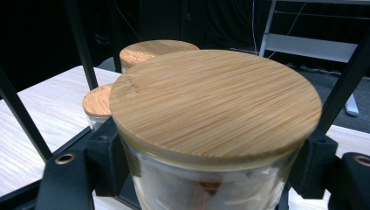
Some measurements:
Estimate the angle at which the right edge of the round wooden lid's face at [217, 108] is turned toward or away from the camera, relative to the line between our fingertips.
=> 0°.
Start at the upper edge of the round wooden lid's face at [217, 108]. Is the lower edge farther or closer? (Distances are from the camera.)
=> Closer.
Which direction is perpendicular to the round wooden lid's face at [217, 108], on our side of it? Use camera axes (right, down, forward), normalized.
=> x=0.01, y=-0.80, z=-0.60
